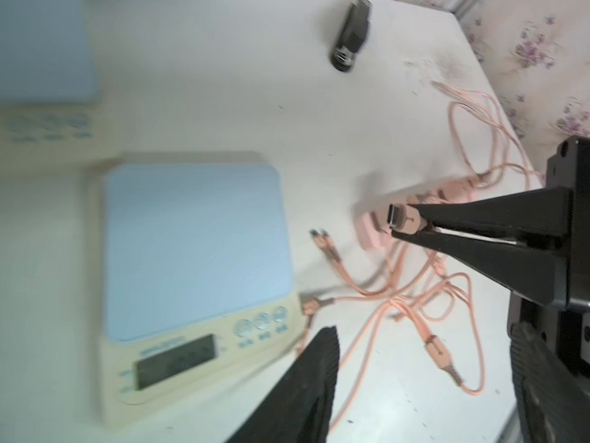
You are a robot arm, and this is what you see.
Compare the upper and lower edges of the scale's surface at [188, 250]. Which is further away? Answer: the upper edge
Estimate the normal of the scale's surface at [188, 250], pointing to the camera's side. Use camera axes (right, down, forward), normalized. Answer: [0.33, -0.27, -0.90]
